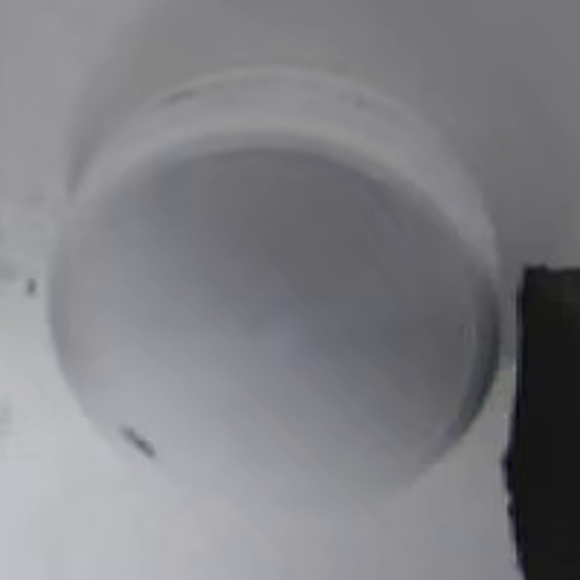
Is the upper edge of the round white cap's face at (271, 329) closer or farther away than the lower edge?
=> closer
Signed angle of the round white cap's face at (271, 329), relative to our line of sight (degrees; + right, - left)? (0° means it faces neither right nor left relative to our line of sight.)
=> -6
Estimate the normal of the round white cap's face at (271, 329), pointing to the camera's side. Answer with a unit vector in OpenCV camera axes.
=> (-0.08, 0.48, -0.87)
